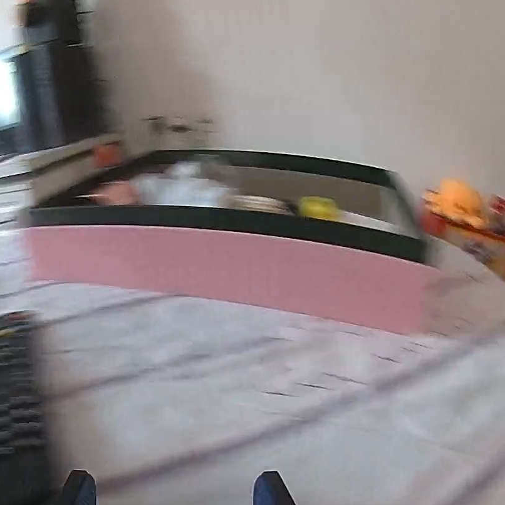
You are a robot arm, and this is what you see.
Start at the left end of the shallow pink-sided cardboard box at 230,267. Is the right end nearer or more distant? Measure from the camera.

nearer

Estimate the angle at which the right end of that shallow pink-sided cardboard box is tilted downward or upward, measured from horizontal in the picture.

7 degrees down

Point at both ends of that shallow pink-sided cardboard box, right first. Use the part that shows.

433,306 and 23,253

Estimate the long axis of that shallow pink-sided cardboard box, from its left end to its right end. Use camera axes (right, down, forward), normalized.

[0.98, 0.11, -0.18]

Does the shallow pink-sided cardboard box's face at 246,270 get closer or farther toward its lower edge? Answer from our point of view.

farther

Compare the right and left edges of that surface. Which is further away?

left

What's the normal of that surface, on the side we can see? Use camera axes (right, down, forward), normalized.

[-0.21, 0.34, -0.92]

